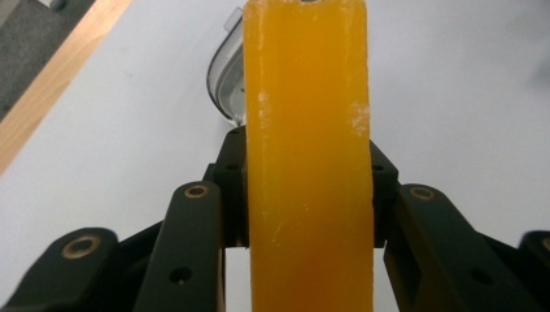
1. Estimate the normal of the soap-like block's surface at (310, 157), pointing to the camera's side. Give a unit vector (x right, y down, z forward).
x=0.05, y=-0.02, z=-1.00
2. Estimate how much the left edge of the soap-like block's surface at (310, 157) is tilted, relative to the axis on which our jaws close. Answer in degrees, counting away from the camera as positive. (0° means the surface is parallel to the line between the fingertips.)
-3
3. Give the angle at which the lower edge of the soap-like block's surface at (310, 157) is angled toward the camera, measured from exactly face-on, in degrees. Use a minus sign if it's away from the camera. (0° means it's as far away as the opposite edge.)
1
